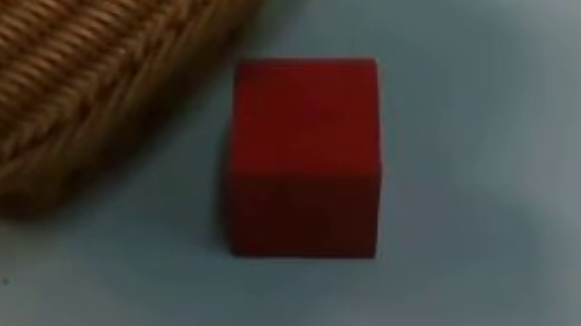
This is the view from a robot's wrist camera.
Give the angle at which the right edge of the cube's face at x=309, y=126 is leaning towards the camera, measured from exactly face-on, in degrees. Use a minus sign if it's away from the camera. 1
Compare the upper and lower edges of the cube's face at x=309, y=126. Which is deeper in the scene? upper
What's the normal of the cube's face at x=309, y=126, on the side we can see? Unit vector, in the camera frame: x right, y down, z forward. [-0.03, -0.61, -0.79]
